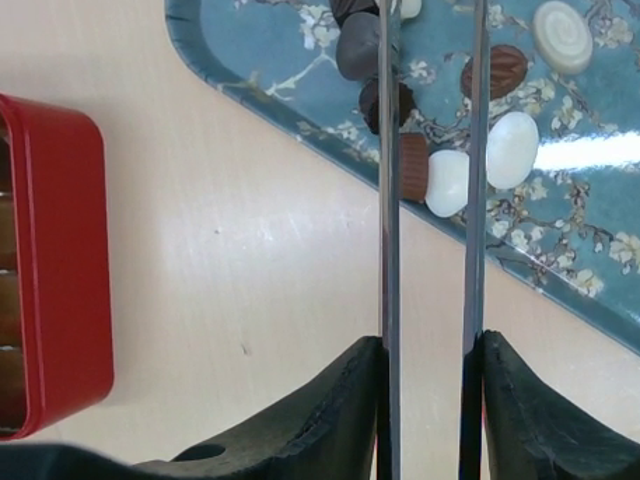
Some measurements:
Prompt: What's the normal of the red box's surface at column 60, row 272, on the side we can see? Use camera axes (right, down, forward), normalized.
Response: (0.95, 0.03, -0.31)

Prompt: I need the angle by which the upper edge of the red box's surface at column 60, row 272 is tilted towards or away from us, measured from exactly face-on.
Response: Towards us by 3°.

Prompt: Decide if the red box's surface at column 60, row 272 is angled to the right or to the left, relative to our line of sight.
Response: To the right.

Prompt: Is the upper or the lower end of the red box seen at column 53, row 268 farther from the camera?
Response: The lower end.

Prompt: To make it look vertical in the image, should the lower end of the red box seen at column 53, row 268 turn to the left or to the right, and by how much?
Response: Turn it to the left by 2°.

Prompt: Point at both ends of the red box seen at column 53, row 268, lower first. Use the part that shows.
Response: column 58, row 431 and column 49, row 102

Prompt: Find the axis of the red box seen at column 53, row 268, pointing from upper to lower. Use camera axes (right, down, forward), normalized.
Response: (-0.05, 0.99, 0.09)

